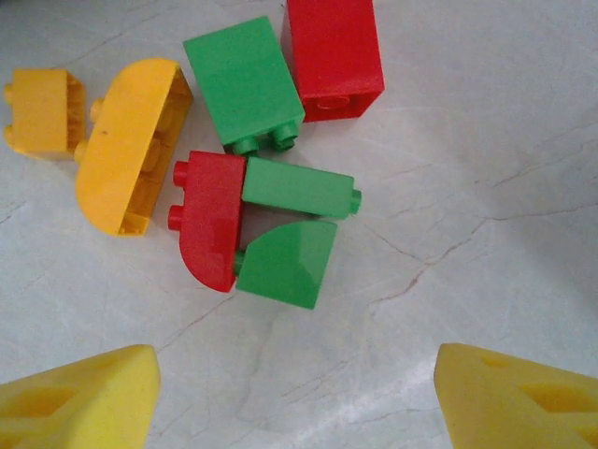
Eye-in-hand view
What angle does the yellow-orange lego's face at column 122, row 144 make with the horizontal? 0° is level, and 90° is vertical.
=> 2 degrees
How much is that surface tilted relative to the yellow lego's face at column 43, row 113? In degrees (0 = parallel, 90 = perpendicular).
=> 2 degrees
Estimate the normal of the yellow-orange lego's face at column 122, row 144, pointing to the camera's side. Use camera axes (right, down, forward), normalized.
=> (0.14, -0.01, -0.99)
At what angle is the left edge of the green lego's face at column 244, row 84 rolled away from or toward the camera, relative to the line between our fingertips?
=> toward by 6 degrees
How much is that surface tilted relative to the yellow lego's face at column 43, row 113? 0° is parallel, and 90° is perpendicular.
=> 1 degree
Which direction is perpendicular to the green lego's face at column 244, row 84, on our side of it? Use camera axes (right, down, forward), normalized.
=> (0.12, -0.03, -0.99)
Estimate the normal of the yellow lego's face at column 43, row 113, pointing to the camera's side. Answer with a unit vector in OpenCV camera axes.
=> (0.10, -0.04, -0.99)
